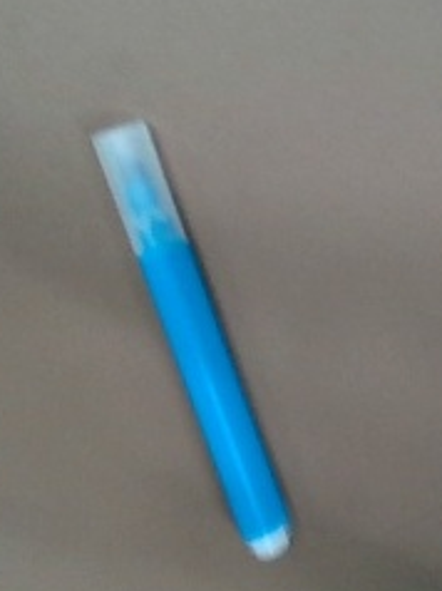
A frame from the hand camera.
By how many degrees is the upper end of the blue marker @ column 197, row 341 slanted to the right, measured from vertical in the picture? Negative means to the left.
-20
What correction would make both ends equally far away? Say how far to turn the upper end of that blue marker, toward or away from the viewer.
Turn it away from the viewer by 13°.
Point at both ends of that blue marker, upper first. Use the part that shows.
column 121, row 124 and column 274, row 557
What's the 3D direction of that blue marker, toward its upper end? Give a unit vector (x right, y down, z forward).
x=-0.32, y=-0.93, z=-0.18
